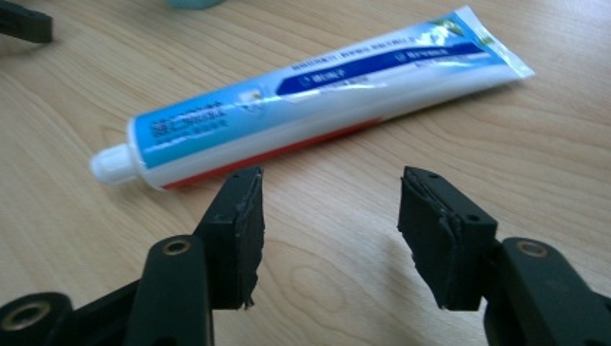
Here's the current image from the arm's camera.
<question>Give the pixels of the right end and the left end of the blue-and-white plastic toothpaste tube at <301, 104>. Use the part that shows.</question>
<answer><527, 28> and <95, 176></answer>
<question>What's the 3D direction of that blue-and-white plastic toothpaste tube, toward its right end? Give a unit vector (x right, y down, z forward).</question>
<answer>x=0.93, y=-0.35, z=0.13</answer>
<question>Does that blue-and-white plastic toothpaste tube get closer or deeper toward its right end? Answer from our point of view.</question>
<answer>Deeper</answer>
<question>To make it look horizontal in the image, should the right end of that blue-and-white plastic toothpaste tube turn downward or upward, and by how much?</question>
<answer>Turn it 19° down</answer>
